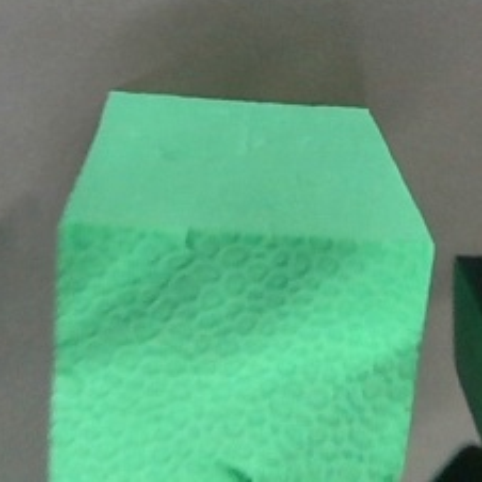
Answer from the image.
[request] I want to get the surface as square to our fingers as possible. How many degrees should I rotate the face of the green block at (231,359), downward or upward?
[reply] Turn it upward by 3 deg.
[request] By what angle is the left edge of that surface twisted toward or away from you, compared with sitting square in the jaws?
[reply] 0 deg.
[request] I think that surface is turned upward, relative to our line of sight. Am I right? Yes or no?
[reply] No.
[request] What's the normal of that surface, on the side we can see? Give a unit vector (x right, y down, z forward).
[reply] [-0.02, 0.46, -0.89]
